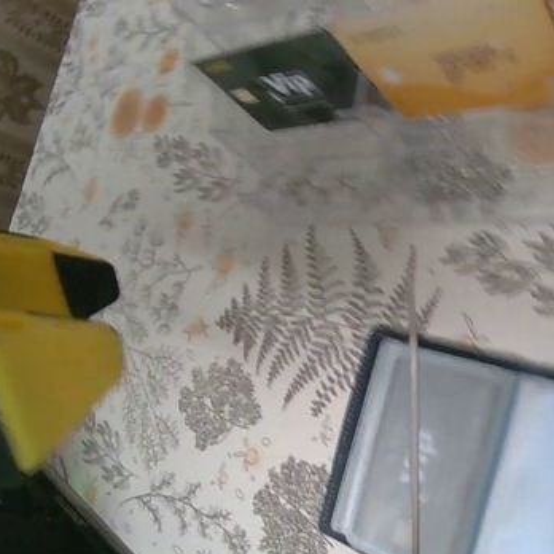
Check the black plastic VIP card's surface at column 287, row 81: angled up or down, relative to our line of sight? down
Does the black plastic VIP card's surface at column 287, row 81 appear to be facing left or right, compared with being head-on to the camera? left
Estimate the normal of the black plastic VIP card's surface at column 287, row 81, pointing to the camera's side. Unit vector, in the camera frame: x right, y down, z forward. x=-0.33, y=0.90, z=-0.27
